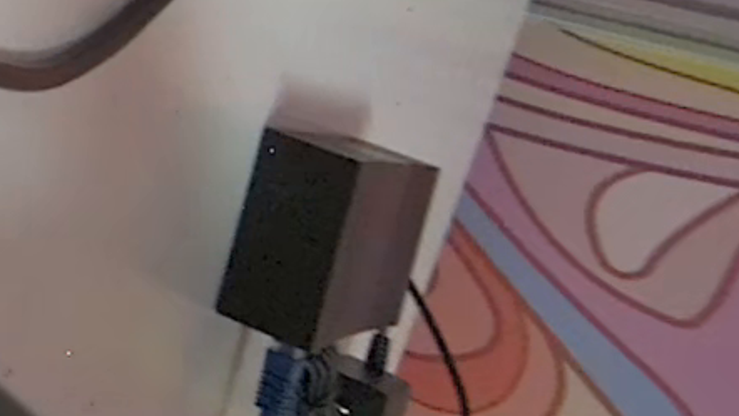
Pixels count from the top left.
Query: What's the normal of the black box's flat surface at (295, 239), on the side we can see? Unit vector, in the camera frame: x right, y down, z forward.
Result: (-0.15, 0.04, -0.99)
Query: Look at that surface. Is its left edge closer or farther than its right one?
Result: farther
